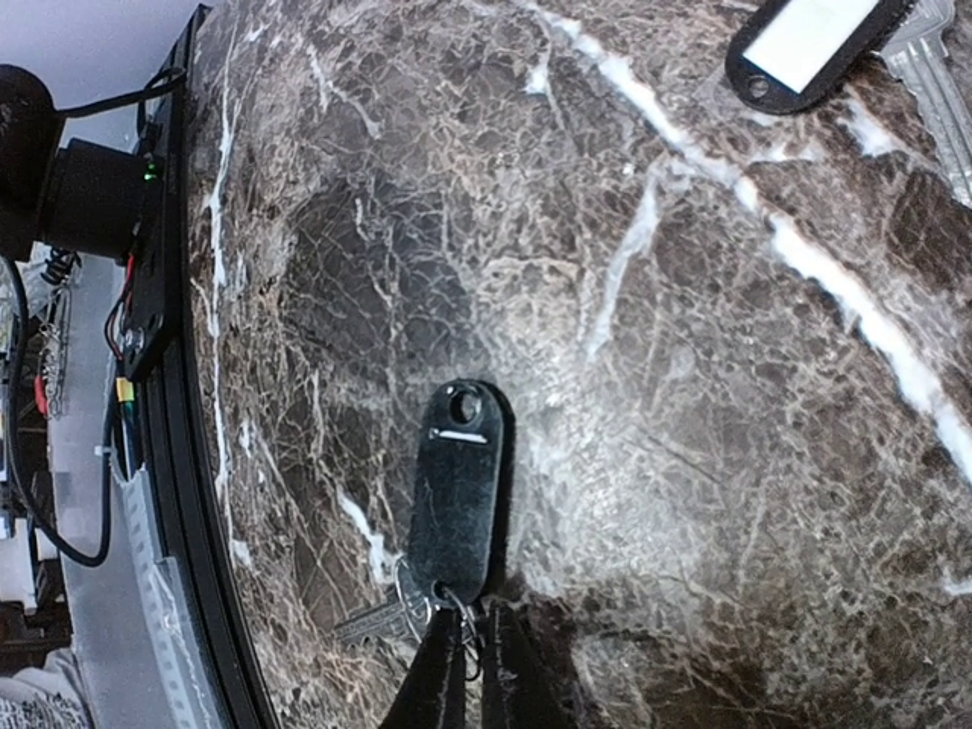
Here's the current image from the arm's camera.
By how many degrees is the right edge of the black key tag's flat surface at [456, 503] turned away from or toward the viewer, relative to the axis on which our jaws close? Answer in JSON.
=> {"direction": "toward", "degrees": 38}
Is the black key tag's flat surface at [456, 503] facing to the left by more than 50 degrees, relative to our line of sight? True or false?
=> false
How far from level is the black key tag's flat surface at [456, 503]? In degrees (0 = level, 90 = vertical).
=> 1 degree
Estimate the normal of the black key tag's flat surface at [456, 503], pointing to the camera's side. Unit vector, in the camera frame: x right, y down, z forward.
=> x=-0.60, y=-0.10, z=-0.79
